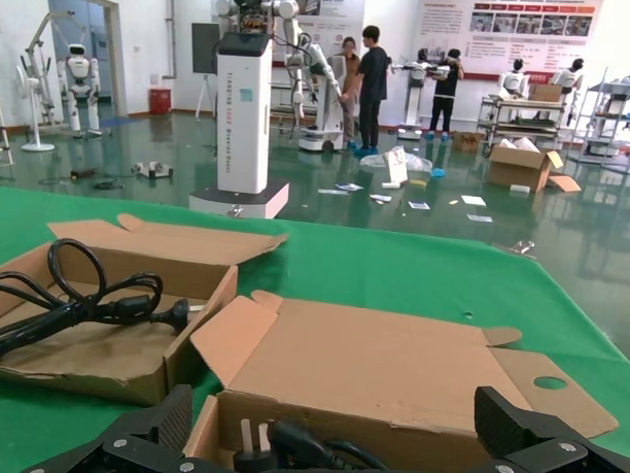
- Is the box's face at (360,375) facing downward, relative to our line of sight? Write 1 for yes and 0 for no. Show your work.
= Normal (right, down, forward): x=0.12, y=-0.98, z=-0.18
Result: 0
